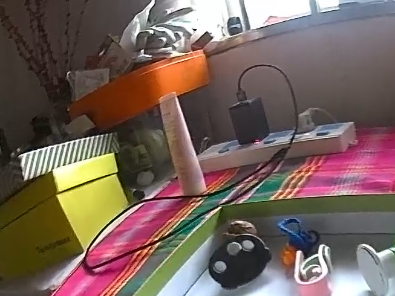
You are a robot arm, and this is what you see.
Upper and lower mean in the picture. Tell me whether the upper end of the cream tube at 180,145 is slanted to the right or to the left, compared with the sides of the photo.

To the left.

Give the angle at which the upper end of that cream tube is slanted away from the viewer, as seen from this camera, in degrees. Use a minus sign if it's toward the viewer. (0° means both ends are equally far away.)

-6

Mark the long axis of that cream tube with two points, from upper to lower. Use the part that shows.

167,94 and 196,196

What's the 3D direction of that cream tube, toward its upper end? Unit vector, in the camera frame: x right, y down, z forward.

x=-0.30, y=-0.95, z=-0.13

